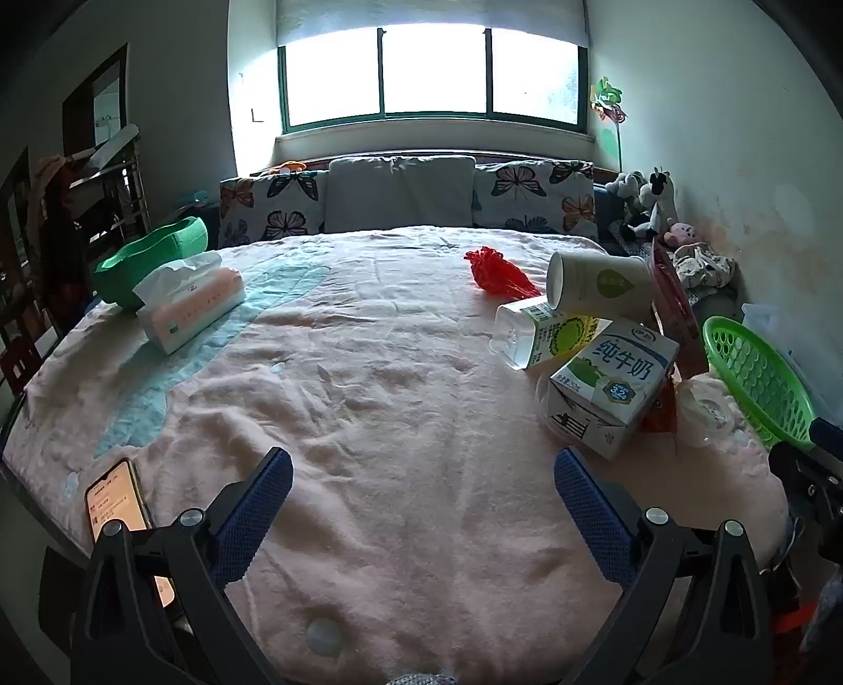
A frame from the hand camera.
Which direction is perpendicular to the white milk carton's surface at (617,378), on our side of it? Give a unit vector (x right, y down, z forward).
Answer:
(-0.19, -0.81, -0.56)
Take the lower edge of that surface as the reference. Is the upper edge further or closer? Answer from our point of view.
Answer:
Further
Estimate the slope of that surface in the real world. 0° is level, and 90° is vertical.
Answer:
10 degrees
